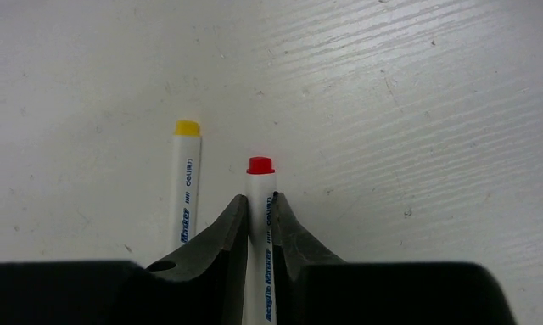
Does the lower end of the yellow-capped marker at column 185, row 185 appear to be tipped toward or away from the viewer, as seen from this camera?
Away from the viewer

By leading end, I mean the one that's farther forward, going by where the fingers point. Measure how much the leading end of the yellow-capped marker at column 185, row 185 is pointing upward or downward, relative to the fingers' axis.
45° upward

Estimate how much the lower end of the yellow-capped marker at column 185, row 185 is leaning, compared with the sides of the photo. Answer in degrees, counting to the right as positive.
-3

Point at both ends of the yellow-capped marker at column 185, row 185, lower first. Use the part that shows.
column 182, row 251 and column 189, row 120

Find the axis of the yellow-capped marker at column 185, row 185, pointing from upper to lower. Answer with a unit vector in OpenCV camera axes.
[-0.08, 0.99, 0.10]

